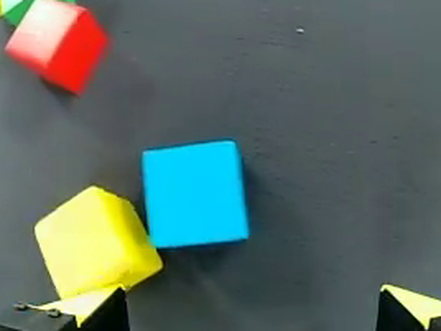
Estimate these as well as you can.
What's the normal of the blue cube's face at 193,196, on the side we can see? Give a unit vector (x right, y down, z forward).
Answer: x=-0.10, y=-0.18, z=-0.98
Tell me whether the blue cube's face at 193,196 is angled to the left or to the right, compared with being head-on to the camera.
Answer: left
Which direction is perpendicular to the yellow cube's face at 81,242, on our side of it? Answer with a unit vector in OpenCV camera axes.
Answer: x=-0.11, y=-0.22, z=-0.97
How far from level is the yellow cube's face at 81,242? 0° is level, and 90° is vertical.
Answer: 3 degrees
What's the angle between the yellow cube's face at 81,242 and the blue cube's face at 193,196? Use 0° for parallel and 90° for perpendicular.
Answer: 3 degrees
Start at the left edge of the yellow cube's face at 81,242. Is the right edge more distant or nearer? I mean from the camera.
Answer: nearer
